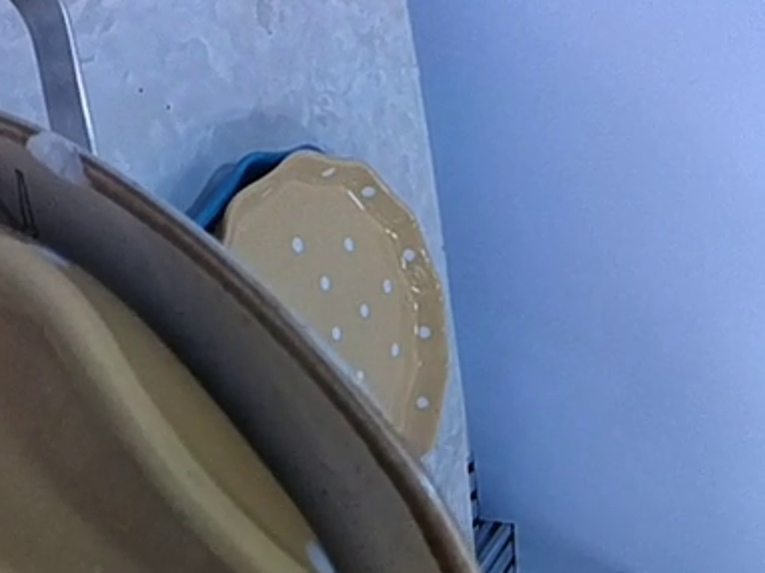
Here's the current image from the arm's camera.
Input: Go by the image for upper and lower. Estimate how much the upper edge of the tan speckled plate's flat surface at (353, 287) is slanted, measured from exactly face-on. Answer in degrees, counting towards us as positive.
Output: -3
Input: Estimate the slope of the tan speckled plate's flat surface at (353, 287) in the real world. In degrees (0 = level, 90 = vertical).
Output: 5°
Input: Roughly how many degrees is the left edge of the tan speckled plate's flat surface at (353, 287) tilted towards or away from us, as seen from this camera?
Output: Towards us by 53°
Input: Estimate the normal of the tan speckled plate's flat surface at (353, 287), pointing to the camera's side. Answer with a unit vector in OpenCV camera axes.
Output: (0.82, -0.03, -0.57)
